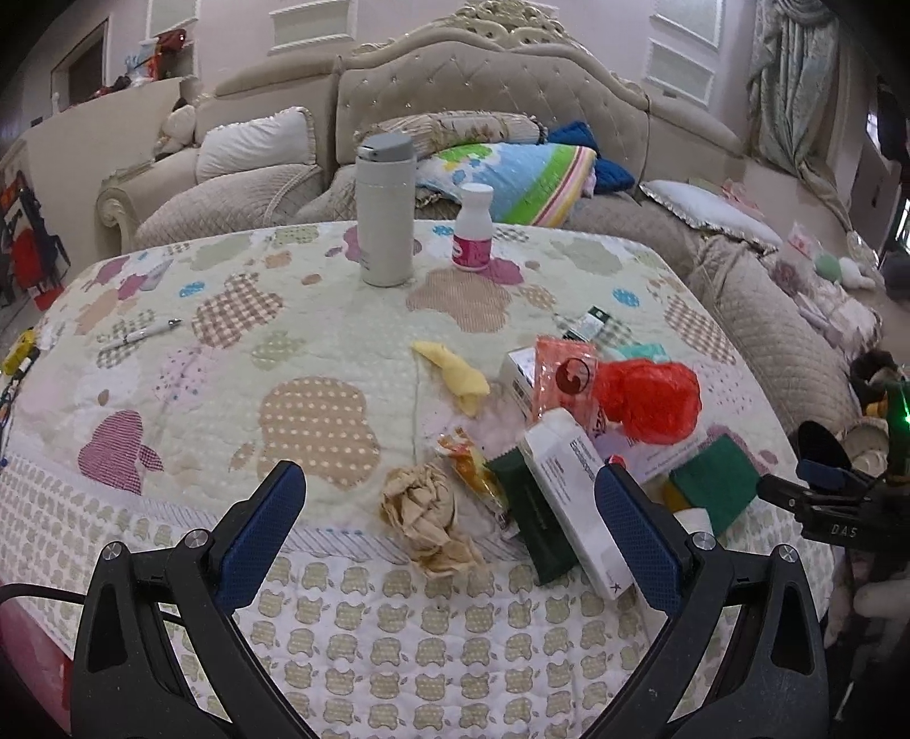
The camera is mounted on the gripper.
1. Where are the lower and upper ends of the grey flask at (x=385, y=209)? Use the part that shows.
(x=386, y=287) and (x=387, y=131)
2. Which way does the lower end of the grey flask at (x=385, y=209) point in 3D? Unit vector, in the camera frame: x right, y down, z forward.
x=-0.10, y=0.67, z=0.74
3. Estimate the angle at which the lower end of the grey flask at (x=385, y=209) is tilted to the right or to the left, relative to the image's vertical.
0 deg
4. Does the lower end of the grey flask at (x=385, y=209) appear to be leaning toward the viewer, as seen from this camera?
No
